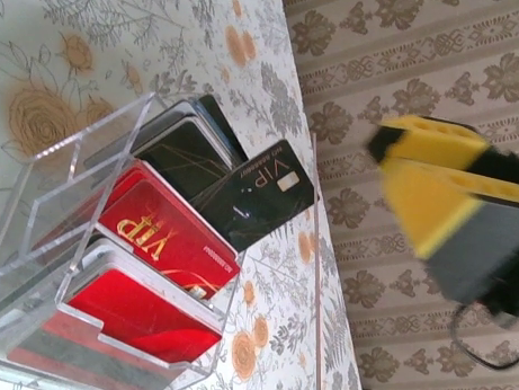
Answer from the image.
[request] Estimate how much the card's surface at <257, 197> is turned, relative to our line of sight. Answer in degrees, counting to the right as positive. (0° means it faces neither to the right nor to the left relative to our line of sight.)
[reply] 25
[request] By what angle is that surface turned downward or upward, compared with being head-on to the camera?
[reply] 34° down
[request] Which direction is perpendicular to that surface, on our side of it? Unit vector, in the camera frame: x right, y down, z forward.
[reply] (0.36, 0.51, -0.78)
